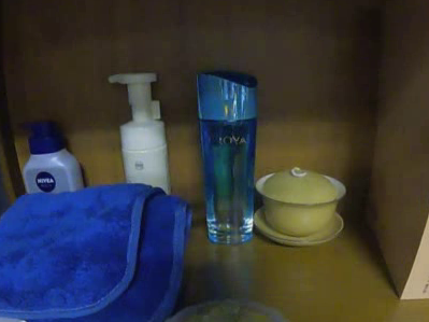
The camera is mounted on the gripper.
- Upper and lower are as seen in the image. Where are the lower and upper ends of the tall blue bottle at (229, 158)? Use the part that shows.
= (230, 244) and (227, 71)
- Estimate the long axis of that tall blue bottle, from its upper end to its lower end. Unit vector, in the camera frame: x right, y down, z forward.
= [0.03, 0.95, 0.32]
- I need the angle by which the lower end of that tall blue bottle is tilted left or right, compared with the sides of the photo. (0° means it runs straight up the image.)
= Right by 1°
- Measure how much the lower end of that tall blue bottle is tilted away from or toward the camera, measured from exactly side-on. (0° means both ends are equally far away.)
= Away from the camera by 20°
